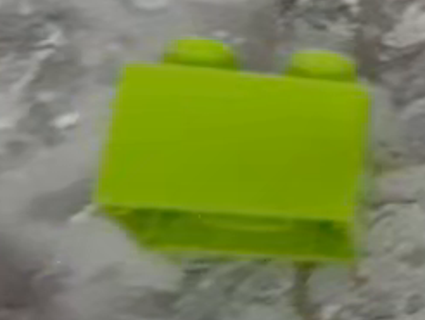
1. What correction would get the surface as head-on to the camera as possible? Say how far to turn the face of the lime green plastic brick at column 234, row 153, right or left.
turn it right by 10°
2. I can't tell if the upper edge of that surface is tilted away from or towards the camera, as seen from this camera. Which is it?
away from the camera
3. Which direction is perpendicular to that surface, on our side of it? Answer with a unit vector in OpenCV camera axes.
[-0.17, -0.25, -0.95]
